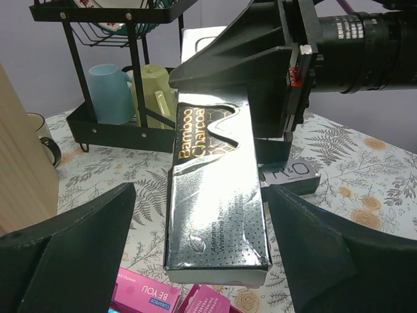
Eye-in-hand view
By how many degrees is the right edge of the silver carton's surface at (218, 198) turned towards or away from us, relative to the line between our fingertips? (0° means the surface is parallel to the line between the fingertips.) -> 7 degrees towards.
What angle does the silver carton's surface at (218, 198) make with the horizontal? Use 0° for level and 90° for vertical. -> 17 degrees.
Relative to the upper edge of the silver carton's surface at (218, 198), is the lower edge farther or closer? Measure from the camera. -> Closer.
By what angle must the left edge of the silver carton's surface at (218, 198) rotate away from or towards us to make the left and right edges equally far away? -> Turn it 5 degrees towards us.
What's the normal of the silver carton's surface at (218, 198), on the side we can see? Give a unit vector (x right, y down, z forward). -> (-0.11, -0.56, -0.82)
